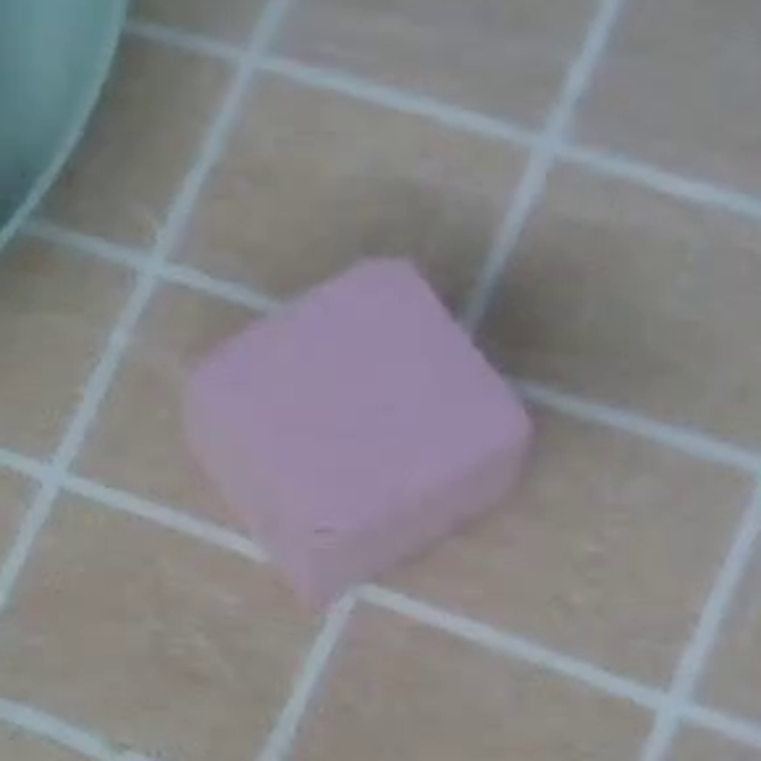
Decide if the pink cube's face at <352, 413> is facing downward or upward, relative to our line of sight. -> Up.
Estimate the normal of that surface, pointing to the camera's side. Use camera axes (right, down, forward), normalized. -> x=0.06, y=-0.34, z=-0.94
